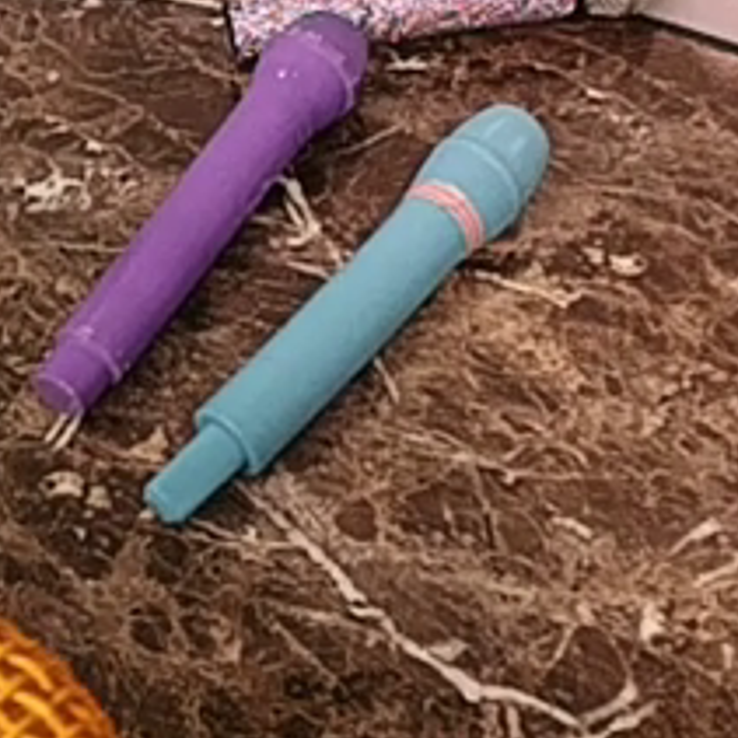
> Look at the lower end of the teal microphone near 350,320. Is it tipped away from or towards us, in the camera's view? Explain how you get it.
Ends: lower 157,513; upper 534,118
Axis, upper to lower (right, down, forward): (-0.62, 0.65, -0.44)
Result: towards
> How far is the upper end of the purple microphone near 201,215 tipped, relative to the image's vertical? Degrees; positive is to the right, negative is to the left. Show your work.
Ends: upper 350,21; lower 48,405
Result: 38
